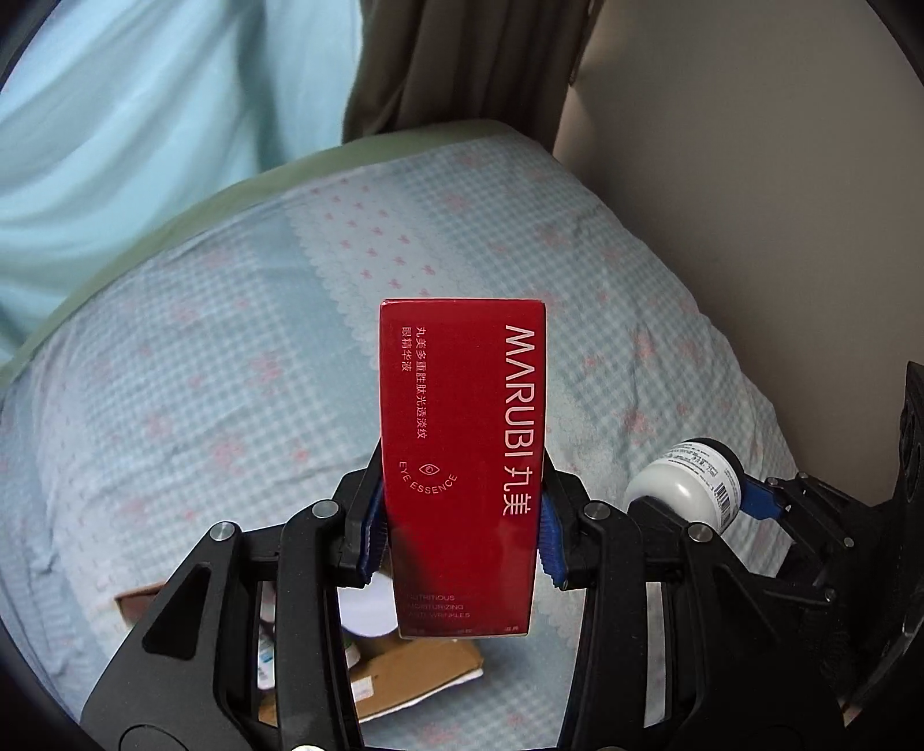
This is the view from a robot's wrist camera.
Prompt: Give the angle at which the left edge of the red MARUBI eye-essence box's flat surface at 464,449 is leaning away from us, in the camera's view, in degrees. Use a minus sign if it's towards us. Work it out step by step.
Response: Normal (right, down, forward): [0.05, 0.09, -0.99]
Result: -3

